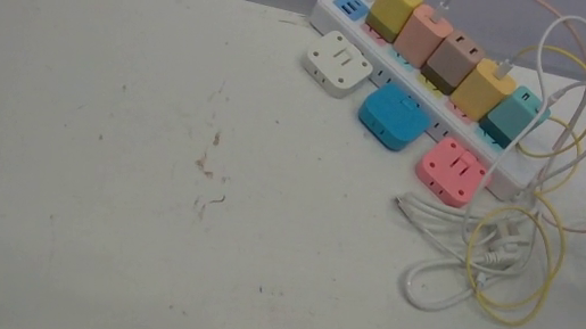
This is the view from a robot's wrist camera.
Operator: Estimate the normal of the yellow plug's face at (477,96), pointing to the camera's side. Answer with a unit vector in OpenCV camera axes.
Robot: x=-0.61, y=0.44, z=-0.66
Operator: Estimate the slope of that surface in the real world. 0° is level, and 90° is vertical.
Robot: 86 deg
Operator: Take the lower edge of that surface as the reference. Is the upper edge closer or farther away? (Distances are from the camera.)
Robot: Closer
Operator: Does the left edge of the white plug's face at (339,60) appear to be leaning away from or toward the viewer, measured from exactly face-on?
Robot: Toward
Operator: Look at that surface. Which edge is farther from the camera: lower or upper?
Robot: Upper
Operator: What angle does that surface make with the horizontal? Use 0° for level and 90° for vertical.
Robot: 9 deg
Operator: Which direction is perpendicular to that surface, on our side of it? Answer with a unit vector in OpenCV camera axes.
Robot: x=0.21, y=-0.49, z=-0.85
